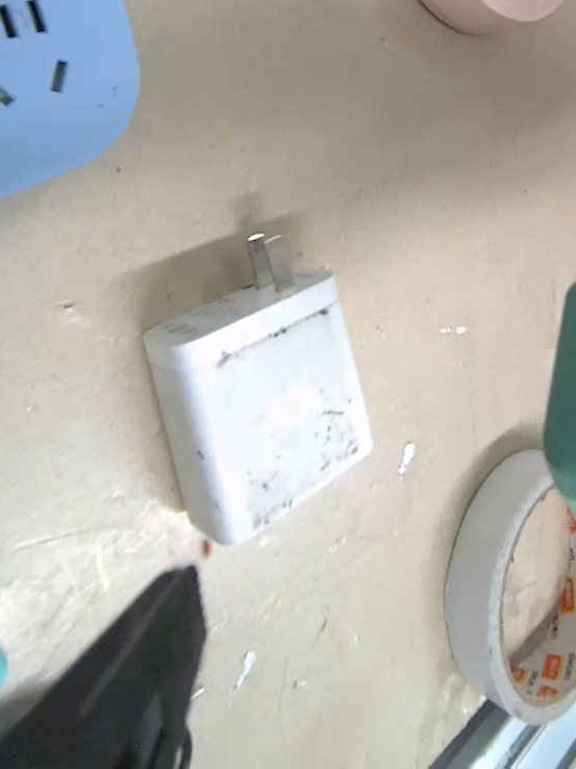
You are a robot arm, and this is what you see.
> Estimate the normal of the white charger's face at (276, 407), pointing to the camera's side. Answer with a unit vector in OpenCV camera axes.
x=0.51, y=0.16, z=-0.84
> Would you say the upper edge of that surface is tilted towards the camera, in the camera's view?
yep
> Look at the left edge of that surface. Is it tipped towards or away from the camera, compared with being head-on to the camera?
towards
